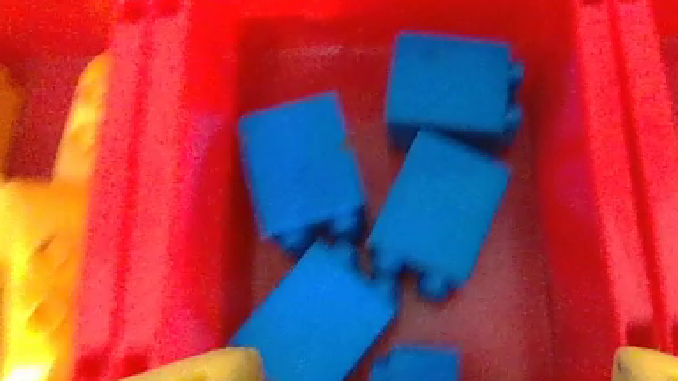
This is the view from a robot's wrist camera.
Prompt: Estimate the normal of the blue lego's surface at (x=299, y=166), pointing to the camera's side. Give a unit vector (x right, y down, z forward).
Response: x=-0.10, y=-0.24, z=-0.96

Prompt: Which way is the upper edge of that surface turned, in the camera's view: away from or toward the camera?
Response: Away

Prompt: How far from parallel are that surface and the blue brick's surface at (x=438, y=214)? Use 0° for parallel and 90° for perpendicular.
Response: 2°

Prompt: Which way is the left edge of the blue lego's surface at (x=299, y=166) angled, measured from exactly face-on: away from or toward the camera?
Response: Away

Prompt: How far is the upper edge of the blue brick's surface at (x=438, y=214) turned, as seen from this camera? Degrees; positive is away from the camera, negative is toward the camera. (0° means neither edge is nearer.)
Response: 12

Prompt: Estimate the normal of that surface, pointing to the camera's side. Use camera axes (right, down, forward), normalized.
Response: x=-0.06, y=-0.24, z=-0.97

